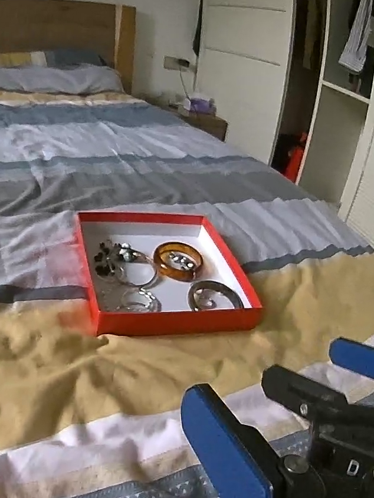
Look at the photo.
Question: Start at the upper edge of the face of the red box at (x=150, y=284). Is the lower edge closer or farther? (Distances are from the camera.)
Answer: Closer.

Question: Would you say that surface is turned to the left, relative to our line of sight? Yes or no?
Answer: No.

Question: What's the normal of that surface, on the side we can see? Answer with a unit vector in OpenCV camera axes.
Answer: x=0.26, y=-0.80, z=-0.54

